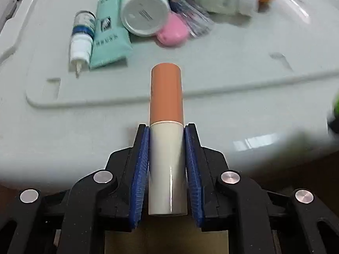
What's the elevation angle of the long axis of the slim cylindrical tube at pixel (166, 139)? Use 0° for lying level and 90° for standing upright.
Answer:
1 degree
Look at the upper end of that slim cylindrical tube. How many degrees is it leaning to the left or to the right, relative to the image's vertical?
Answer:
left by 1 degree
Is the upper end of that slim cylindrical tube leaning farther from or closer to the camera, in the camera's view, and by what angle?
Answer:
farther by 22 degrees
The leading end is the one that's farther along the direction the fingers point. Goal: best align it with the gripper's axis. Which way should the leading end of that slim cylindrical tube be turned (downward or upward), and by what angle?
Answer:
turn it down by 40 degrees
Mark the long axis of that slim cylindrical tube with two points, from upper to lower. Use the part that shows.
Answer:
(165, 63) and (168, 215)
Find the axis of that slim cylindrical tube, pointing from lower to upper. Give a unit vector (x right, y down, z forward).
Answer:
(-0.03, -0.92, 0.38)
